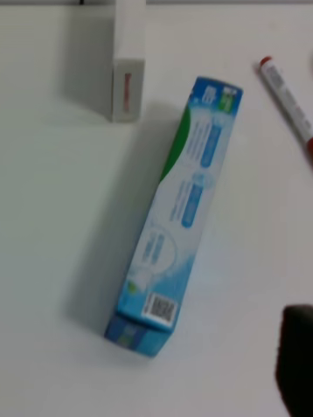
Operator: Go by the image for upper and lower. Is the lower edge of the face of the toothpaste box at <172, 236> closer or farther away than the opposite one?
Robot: Closer
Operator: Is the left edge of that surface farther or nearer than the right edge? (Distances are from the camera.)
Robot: Nearer
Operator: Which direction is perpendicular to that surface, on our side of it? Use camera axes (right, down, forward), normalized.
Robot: x=0.26, y=-0.52, z=-0.81
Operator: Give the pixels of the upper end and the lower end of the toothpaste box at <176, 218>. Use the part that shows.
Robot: <223, 81> and <131, 350>
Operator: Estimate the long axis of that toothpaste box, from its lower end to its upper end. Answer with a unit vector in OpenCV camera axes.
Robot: x=0.28, y=-0.77, z=0.58
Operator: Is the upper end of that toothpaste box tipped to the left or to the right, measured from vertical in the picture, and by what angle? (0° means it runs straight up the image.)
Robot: To the right by 19 degrees
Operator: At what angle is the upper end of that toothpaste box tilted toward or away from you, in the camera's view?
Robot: Away from me by 38 degrees
